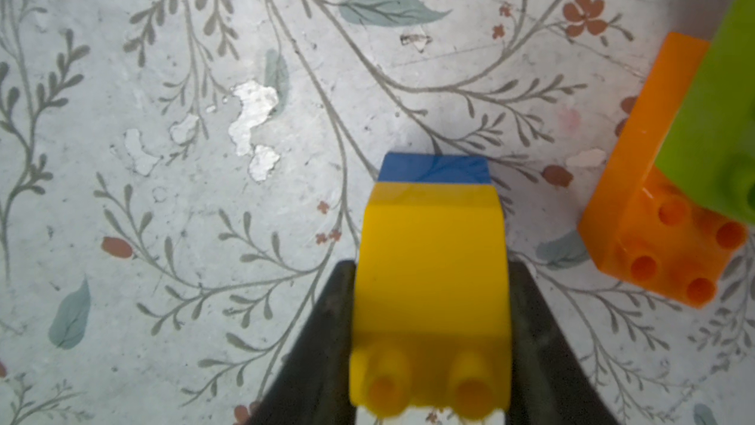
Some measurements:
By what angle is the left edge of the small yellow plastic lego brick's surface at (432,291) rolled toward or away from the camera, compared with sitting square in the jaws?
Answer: 1° away
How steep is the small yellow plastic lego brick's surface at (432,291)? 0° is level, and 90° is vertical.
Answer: 37°
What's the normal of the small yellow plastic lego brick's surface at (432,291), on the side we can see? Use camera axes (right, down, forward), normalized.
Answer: x=-0.15, y=-0.12, z=-0.98
